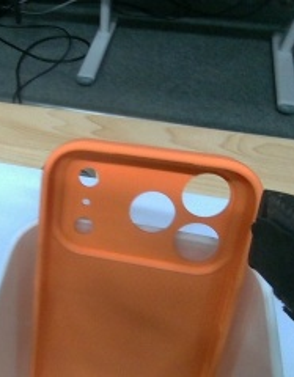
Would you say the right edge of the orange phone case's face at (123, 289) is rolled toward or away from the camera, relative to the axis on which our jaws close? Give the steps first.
Normal (right, down, forward): (0.02, 0.23, -0.97)
Line between the fingertips: (0.97, 0.00, 0.23)
Result: Toward the camera
